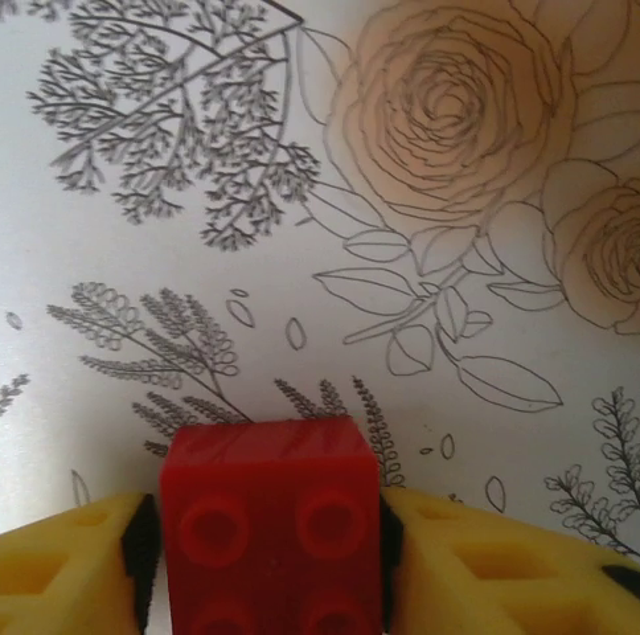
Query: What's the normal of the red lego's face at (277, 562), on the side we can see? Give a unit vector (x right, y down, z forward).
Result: (0.16, 0.08, -0.98)
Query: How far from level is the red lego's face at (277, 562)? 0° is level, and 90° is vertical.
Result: 2 degrees.
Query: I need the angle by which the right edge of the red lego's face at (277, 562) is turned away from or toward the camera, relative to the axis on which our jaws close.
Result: 2 degrees away from the camera.
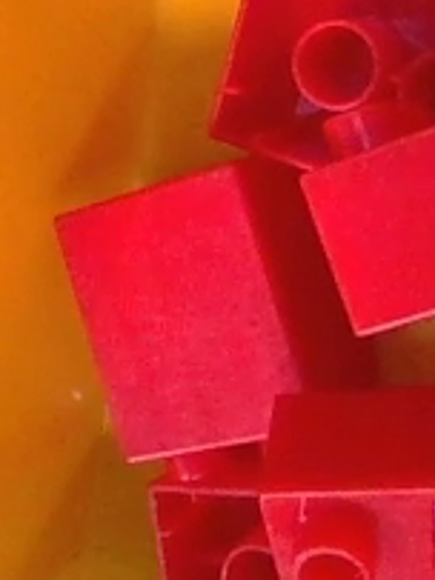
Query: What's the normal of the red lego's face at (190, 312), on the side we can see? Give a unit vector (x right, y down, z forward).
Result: (-0.36, 0.21, -0.91)
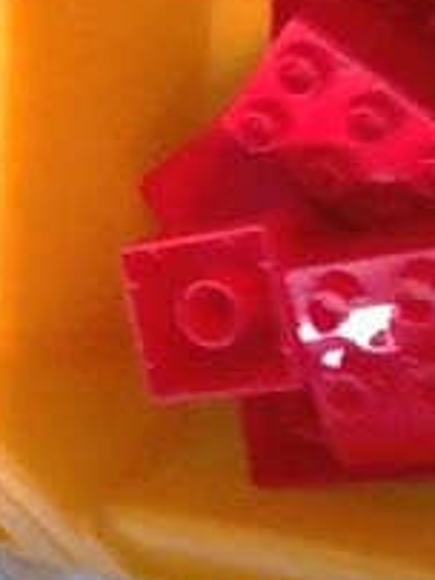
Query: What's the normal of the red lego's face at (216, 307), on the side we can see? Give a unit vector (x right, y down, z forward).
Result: (-0.20, 0.24, -0.95)
